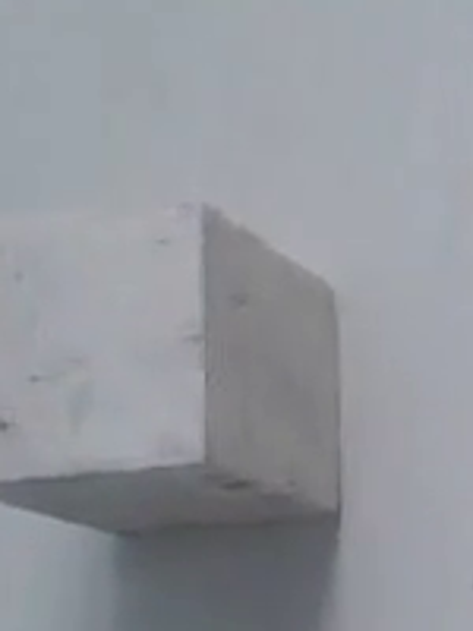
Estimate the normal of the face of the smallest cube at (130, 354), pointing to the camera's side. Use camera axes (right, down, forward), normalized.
(-0.48, -0.31, -0.82)

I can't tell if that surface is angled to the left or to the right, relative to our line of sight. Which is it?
left

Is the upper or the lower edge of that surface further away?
upper

